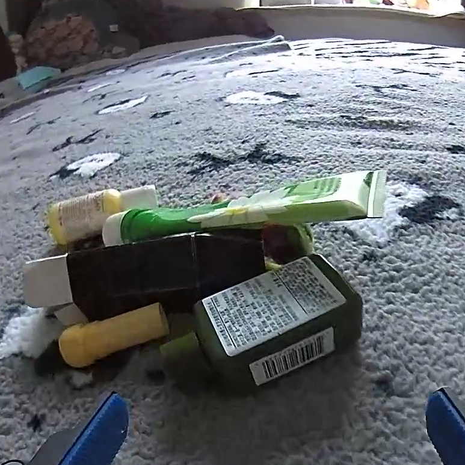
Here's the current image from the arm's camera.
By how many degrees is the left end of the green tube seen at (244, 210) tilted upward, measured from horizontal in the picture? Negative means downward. -8
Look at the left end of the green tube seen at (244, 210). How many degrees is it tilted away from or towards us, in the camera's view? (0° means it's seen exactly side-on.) 30° away from us
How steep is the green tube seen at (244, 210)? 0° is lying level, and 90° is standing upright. 11°
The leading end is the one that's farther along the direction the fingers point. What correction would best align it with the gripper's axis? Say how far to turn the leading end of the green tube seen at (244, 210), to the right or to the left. turn it 69° to the right
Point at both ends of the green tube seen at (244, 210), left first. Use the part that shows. (102, 233) and (387, 195)
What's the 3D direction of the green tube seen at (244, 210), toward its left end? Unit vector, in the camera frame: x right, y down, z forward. x=-0.88, y=0.09, z=0.46
